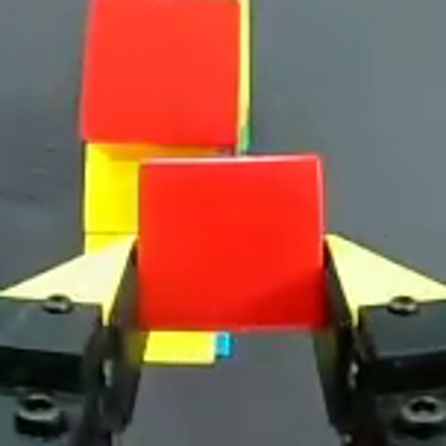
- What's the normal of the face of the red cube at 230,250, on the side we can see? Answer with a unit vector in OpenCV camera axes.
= (-0.03, 0.07, -1.00)
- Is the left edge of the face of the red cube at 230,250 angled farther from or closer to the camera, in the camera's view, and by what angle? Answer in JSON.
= {"direction": "farther", "degrees": 1}
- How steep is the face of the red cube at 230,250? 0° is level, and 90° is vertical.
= 4 deg
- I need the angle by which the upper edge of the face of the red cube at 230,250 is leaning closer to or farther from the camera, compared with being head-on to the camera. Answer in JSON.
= {"direction": "closer", "degrees": 6}
